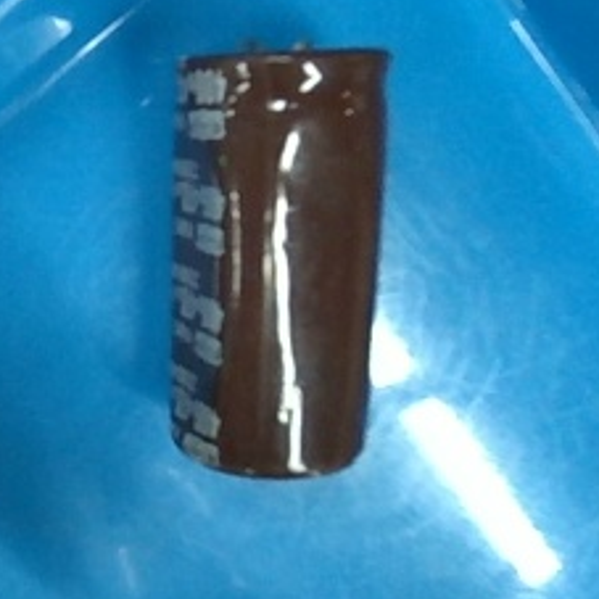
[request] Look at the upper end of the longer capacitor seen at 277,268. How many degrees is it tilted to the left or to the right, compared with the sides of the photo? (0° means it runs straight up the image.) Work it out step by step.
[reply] Ends: upper 290,50; lower 265,479
Result: To the right by 3 deg.
